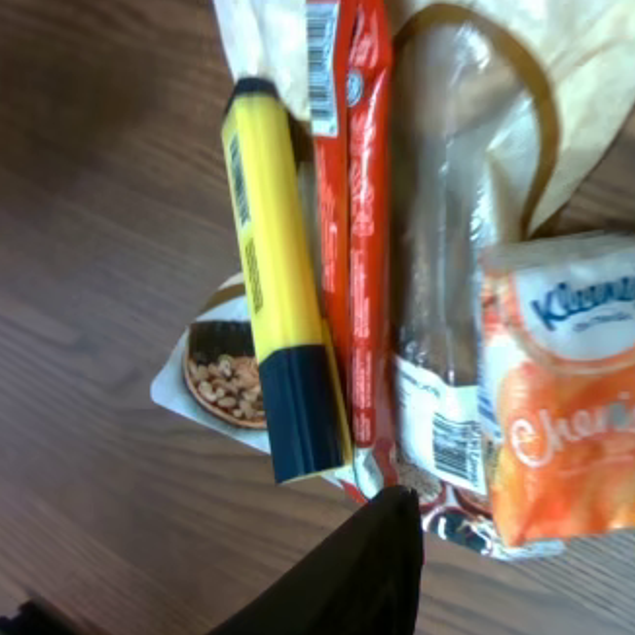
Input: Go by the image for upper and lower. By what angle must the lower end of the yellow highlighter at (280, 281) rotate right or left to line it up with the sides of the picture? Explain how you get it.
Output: Ends: lower (313, 475); upper (247, 78)
Result: turn it 9 deg left
